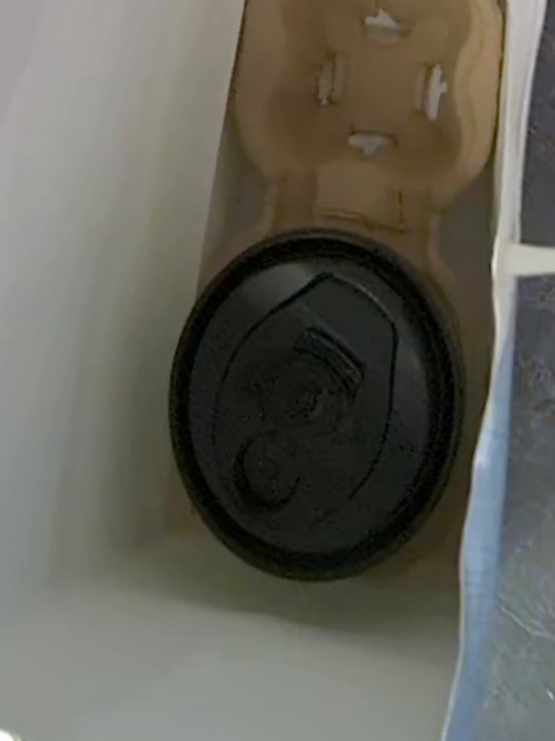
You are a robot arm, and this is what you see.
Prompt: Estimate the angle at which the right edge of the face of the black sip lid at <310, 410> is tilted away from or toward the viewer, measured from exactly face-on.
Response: toward the viewer by 7°

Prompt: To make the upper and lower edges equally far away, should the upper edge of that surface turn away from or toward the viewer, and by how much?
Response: turn it away from the viewer by 7°

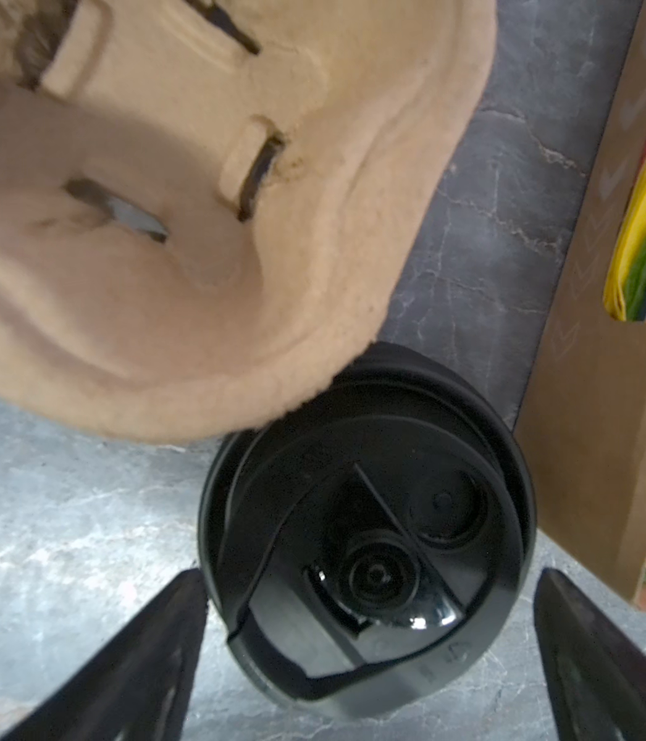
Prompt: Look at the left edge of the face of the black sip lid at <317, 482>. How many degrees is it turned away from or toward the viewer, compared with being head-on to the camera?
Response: toward the viewer by 2°

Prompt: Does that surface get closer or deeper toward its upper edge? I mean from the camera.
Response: closer

